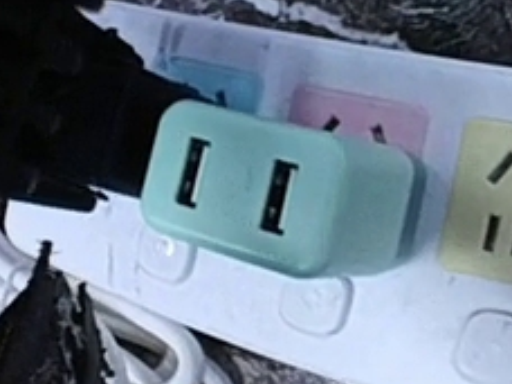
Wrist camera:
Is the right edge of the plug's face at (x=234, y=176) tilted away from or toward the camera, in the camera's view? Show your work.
Normal (right, down, forward): x=-0.48, y=-0.07, z=-0.88
Result: Toward the camera

